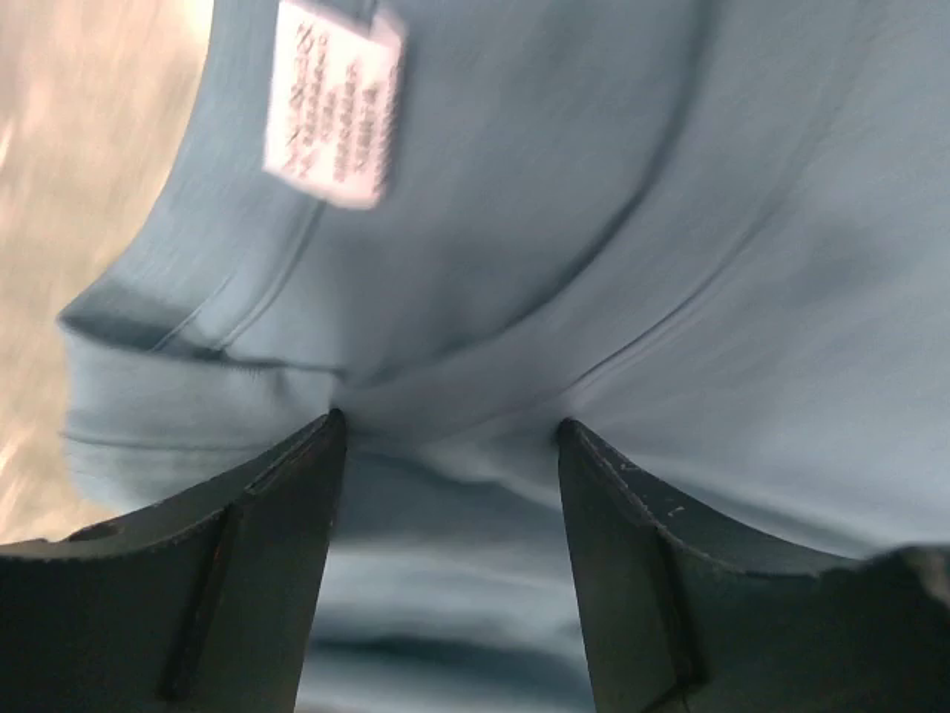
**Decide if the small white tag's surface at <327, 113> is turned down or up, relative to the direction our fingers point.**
up

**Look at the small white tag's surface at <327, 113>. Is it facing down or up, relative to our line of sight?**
down

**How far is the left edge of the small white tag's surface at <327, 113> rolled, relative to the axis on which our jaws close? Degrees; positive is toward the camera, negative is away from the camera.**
-3

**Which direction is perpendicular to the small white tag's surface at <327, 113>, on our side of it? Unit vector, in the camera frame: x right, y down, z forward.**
(-0.06, 0.62, -0.78)

